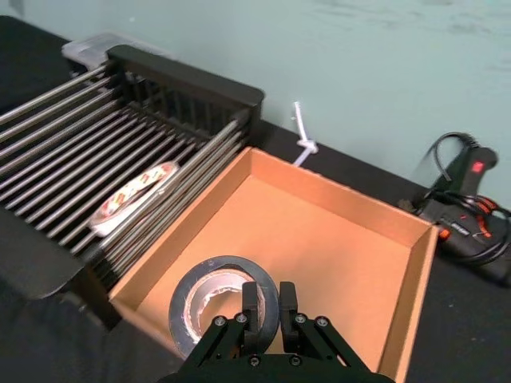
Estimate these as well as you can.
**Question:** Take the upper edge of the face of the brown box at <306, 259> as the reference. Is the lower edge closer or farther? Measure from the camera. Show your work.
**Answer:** Normal (right, down, forward): (0.04, -0.68, -0.73)
Result: Closer.

